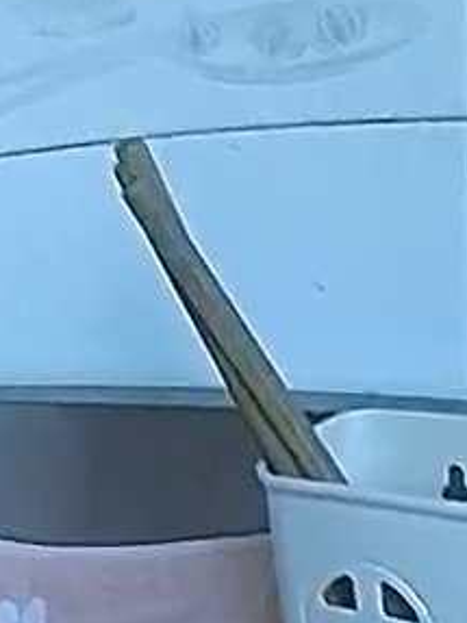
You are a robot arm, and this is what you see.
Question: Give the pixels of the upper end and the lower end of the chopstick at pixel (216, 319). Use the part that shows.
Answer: (116, 144) and (319, 496)

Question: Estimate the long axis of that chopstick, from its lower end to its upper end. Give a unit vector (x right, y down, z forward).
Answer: (-0.48, -0.84, -0.26)

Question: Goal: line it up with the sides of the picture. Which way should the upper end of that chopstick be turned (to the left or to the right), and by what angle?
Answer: turn it right by 30°

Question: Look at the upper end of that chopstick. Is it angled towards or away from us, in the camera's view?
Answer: towards

